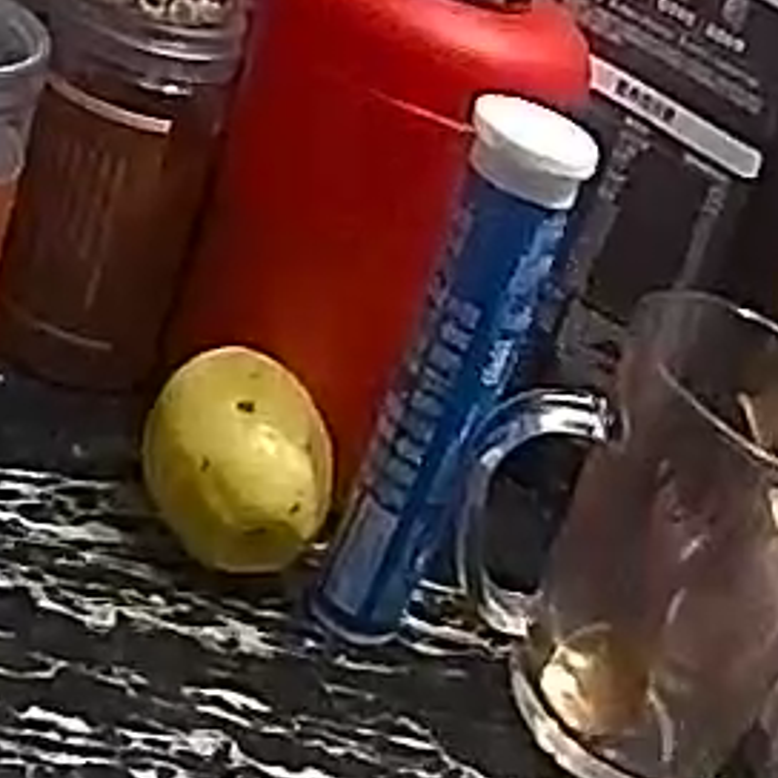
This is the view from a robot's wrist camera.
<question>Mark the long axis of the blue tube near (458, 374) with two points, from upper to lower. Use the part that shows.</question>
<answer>(551, 105) and (346, 636)</answer>
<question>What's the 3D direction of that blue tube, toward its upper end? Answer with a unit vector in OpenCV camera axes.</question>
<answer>(0.36, -0.84, -0.42)</answer>
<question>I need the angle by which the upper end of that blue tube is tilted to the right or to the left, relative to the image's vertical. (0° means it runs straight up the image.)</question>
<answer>to the right by 21 degrees</answer>
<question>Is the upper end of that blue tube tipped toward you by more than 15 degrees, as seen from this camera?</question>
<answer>yes</answer>
